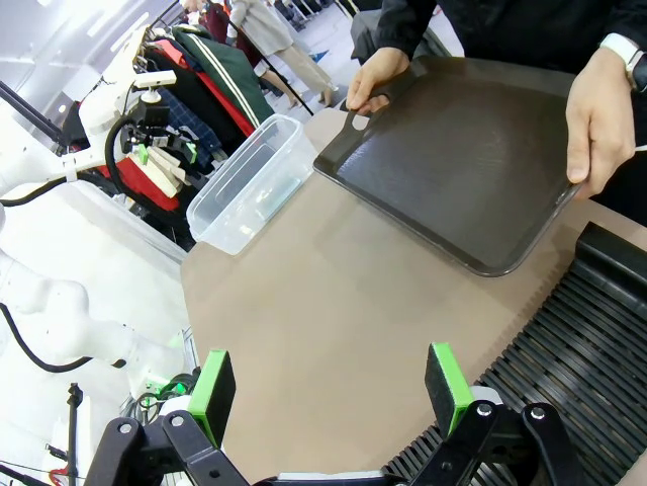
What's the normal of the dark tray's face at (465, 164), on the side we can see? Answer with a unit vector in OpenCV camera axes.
[-0.66, -0.49, -0.57]
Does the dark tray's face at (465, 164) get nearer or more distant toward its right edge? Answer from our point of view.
nearer
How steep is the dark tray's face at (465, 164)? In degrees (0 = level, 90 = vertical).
5 degrees
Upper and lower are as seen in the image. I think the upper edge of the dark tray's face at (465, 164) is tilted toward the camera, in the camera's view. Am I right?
nope
